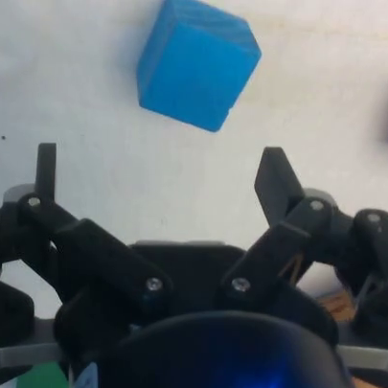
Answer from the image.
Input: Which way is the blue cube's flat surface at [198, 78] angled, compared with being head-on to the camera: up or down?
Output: Down.
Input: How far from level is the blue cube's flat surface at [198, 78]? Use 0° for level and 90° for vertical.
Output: 1°.
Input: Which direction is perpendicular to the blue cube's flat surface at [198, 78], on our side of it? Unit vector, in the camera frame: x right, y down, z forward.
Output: (0.09, 0.59, -0.80)
